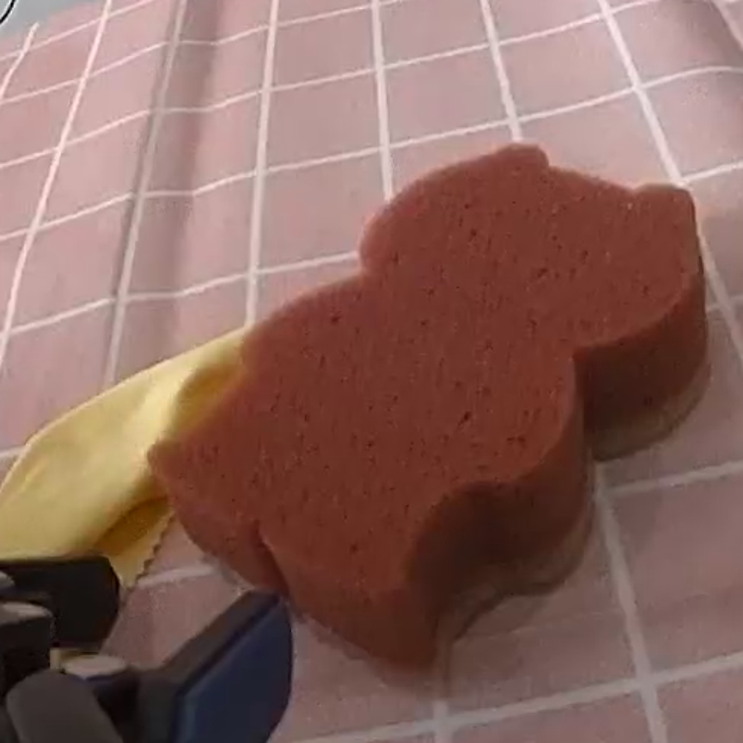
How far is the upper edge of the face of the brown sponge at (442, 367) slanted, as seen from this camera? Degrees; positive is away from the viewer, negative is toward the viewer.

45

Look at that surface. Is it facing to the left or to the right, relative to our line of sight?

Left

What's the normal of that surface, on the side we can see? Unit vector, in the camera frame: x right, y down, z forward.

x=-0.24, y=-0.68, z=-0.69

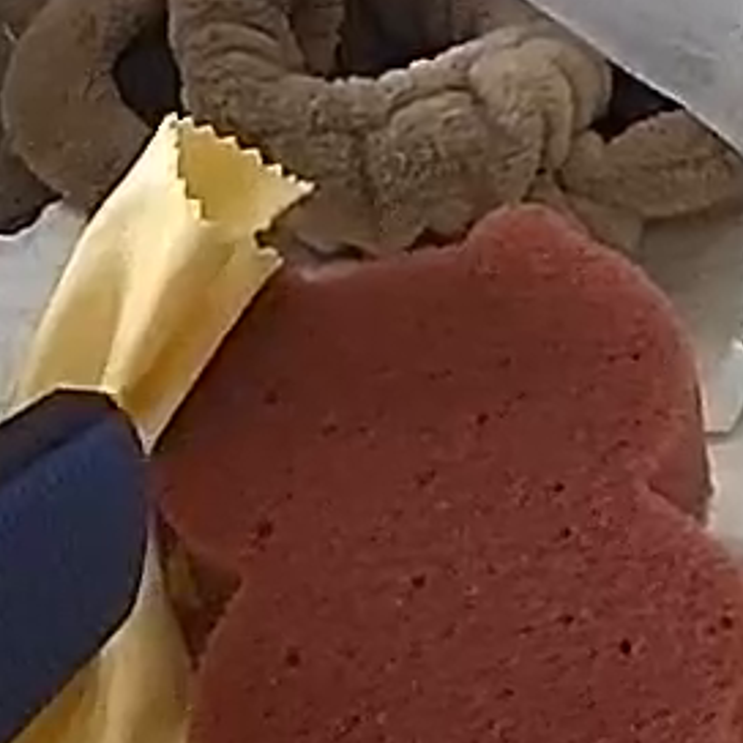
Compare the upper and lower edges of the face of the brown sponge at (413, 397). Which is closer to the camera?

Lower

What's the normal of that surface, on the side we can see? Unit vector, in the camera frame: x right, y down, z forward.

x=-0.16, y=-0.57, z=-0.81

